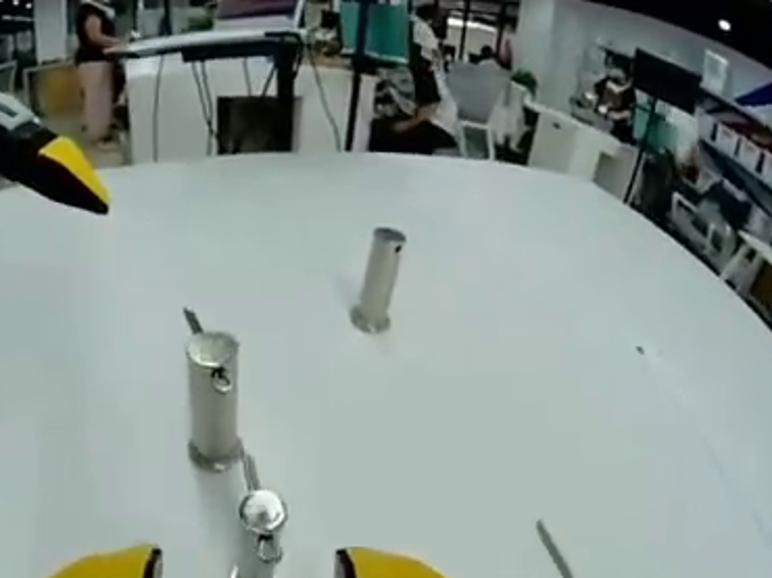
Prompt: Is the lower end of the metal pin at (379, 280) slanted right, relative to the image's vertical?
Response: No.

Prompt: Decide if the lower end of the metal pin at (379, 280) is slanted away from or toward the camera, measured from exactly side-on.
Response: Away.

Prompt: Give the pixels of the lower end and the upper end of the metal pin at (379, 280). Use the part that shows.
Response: (366, 332) and (391, 229)

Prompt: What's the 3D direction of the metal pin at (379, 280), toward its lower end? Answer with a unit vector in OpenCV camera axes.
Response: (-0.23, 0.84, 0.50)

